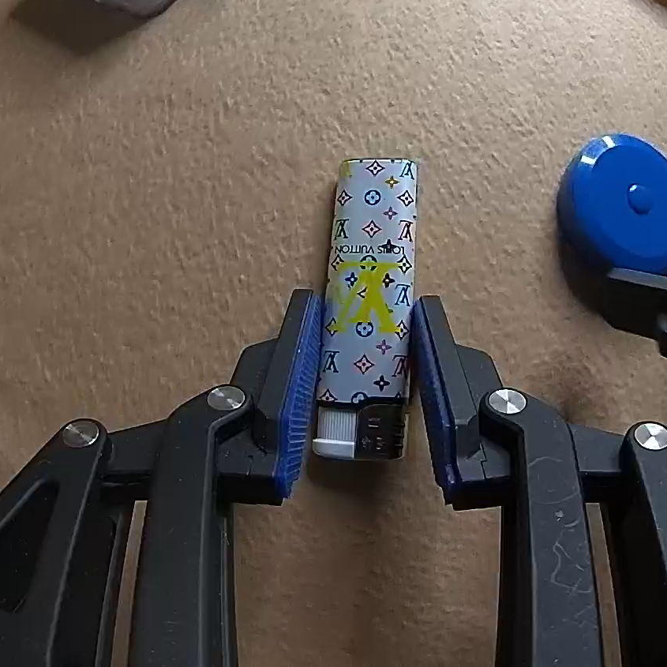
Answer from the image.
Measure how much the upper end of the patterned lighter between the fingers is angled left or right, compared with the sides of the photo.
Right by 2 deg
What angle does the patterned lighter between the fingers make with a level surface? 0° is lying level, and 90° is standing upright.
3 deg
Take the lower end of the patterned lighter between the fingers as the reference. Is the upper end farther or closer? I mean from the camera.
Farther
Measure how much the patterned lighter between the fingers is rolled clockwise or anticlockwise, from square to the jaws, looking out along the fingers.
Clockwise by 3 deg
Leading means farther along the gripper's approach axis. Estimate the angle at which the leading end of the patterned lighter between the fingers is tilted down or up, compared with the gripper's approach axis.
Up by 47 deg
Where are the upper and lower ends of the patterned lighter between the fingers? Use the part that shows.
(373, 157) and (362, 459)
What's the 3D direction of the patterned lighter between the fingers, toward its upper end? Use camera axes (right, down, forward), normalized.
x=0.06, y=-0.98, z=0.17
